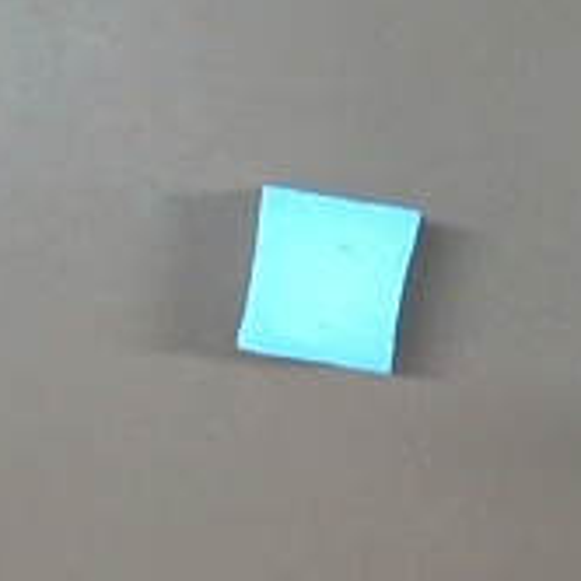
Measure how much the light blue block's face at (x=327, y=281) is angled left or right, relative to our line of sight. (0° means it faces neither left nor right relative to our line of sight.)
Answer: Right by 4°.
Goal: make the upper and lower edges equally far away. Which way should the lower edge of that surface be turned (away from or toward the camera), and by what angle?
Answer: Turn it toward the camera by 2°.
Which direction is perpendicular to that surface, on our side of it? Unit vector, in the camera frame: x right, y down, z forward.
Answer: (0.05, 0.05, -1.00)
